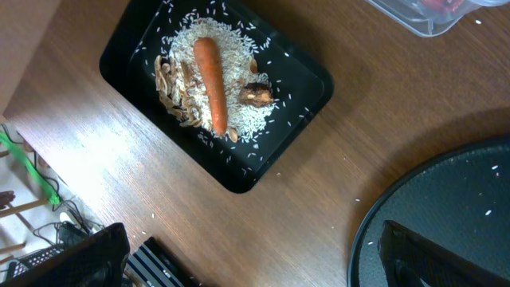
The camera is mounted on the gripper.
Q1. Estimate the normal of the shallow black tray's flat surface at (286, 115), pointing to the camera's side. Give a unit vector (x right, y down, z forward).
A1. x=-0.24, y=0.16, z=-0.96

